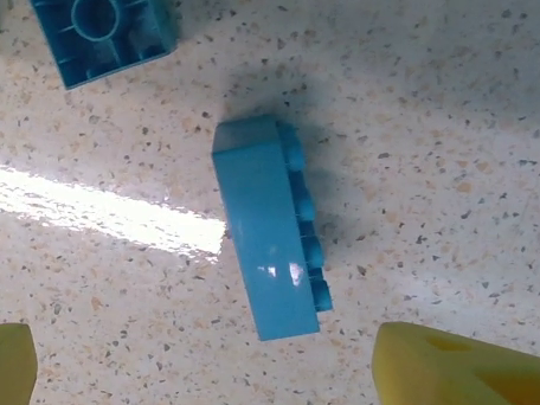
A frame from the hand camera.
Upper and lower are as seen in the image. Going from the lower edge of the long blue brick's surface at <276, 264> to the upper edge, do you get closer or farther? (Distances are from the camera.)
Closer
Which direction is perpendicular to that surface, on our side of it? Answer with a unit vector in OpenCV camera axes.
[0.04, 0.42, -0.91]
